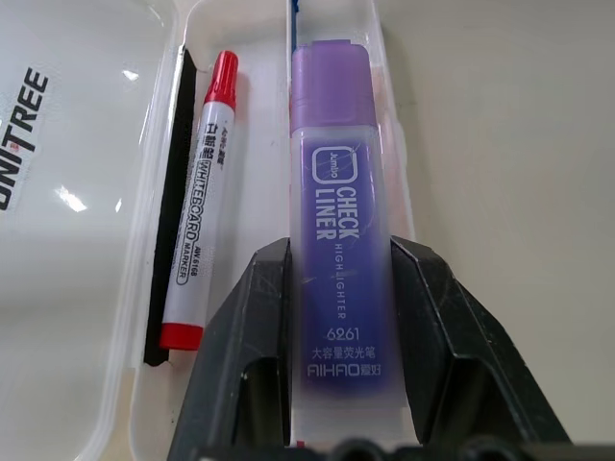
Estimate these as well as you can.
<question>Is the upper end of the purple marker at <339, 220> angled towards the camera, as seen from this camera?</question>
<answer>nope</answer>
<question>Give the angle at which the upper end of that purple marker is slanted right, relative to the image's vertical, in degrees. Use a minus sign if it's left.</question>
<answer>-2</answer>
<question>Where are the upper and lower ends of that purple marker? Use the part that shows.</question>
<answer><331, 40> and <346, 397></answer>
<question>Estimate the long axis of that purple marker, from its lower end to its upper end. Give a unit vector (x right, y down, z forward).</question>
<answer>x=-0.01, y=-0.93, z=0.37</answer>
